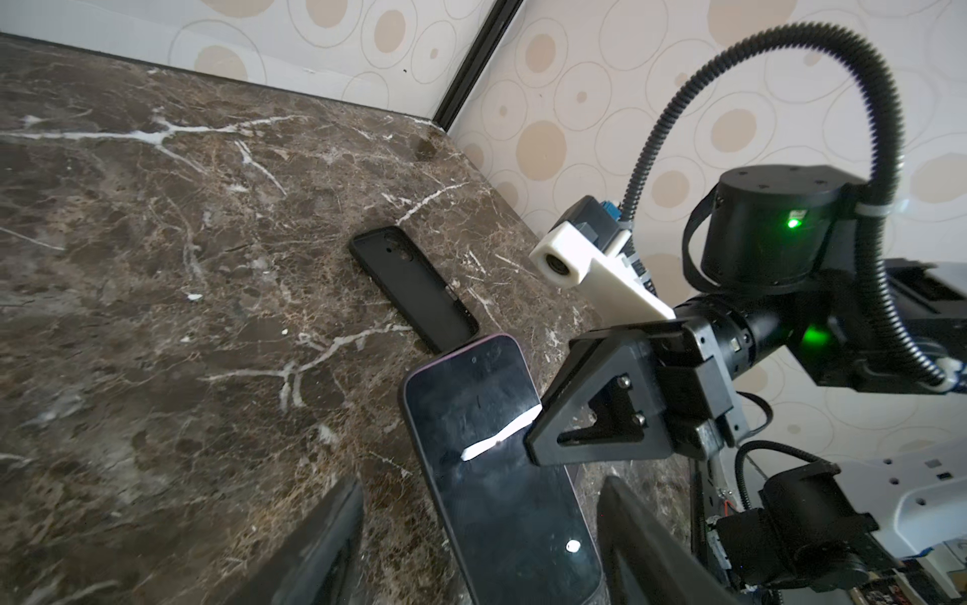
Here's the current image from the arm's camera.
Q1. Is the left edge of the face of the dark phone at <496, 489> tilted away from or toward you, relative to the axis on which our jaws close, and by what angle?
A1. 19 deg toward me

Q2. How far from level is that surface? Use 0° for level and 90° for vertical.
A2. 35 deg

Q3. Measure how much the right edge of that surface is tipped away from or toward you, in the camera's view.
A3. 23 deg away from me

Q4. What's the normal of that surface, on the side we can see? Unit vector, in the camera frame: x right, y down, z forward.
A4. [0.35, -0.18, -0.92]

